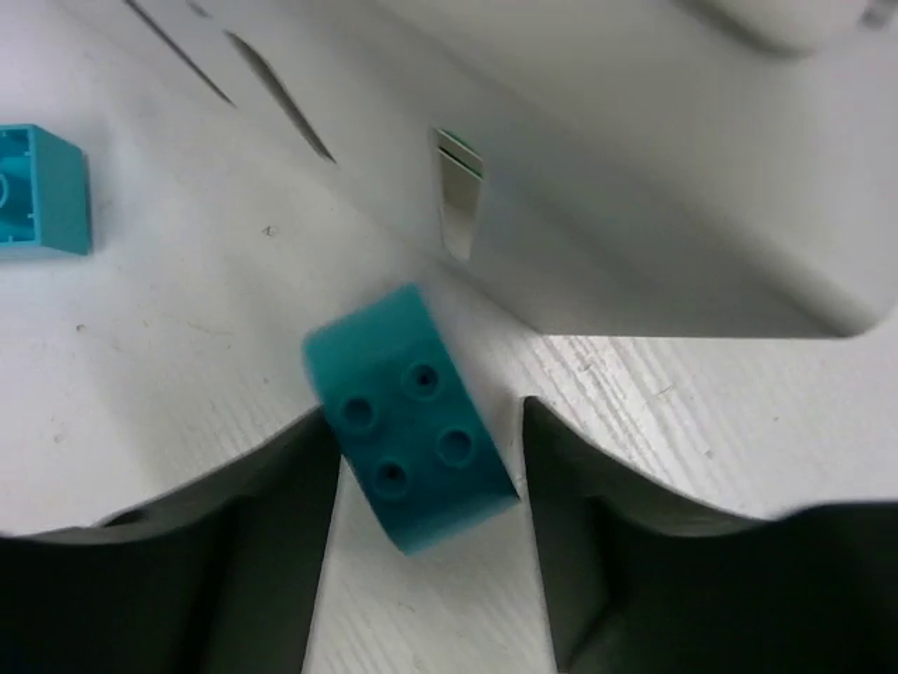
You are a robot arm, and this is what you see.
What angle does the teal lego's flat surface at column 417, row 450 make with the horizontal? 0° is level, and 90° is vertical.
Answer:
2°
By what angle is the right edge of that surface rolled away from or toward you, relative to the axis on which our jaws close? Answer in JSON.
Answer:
{"direction": "away", "degrees": 1}
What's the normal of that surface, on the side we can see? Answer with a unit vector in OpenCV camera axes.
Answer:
[0.01, -0.04, -1.00]
